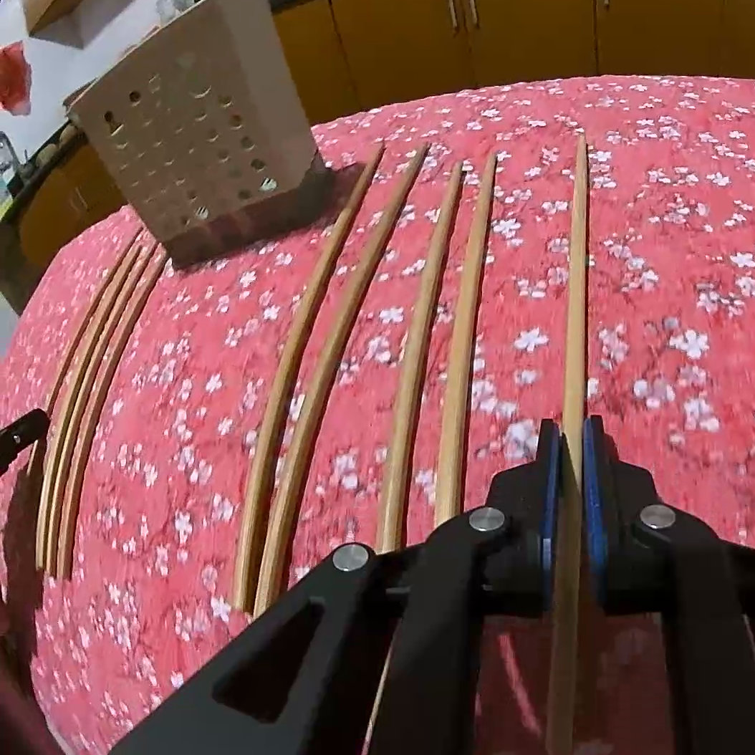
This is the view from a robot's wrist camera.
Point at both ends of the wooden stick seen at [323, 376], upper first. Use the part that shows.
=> [428, 145] and [266, 619]
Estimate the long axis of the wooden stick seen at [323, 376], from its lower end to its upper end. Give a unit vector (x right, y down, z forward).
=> x=0.26, y=-0.85, z=0.46
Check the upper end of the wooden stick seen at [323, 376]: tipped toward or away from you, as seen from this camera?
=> away from me
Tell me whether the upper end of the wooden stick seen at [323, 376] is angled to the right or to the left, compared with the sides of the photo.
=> to the right
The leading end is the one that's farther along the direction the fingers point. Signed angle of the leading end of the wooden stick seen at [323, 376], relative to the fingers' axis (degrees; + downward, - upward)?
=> -37
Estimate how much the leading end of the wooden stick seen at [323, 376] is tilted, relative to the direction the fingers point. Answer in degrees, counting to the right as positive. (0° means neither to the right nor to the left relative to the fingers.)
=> 1
